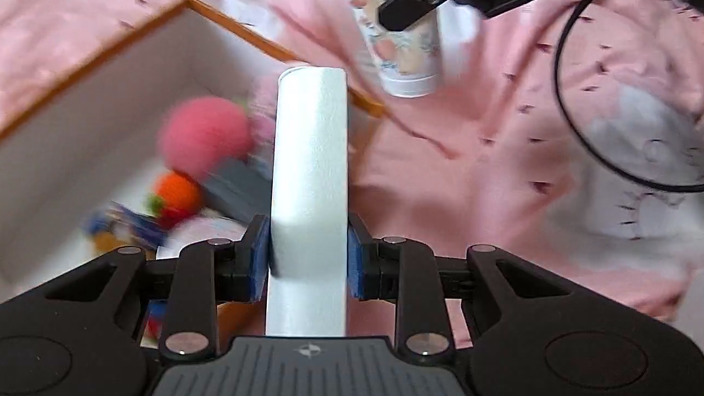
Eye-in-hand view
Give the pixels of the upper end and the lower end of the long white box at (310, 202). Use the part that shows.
(317, 66) and (303, 337)
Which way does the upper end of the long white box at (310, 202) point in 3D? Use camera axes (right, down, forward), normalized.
(0.02, -0.98, 0.22)
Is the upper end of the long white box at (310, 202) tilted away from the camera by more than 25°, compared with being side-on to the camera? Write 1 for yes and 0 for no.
0
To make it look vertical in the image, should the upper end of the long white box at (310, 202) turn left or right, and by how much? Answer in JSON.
{"turn": "left", "degrees": 3}
